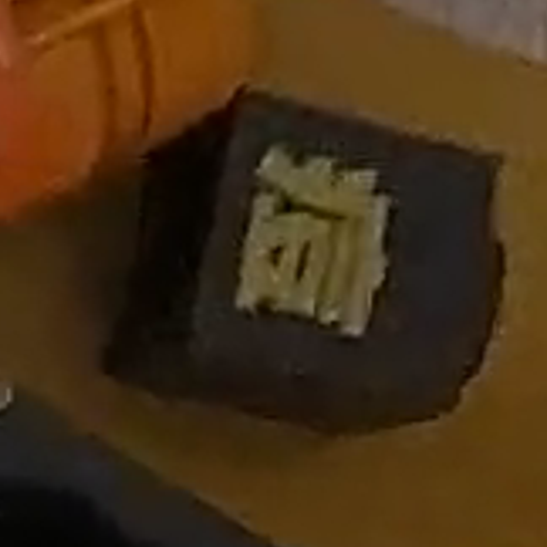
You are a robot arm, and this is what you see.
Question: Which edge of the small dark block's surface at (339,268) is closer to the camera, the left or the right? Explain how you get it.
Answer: Normal (right, down, forward): x=0.40, y=-0.12, z=-0.91
Result: The left edge

